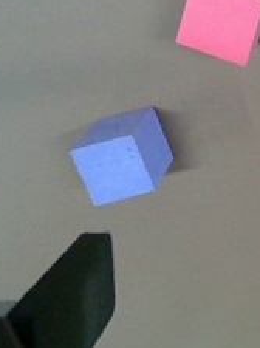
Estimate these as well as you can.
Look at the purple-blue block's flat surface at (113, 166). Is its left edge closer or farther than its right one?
Farther
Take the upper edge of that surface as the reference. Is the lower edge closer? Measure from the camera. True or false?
False
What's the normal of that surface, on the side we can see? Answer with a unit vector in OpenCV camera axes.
[-0.30, 0.50, -0.81]
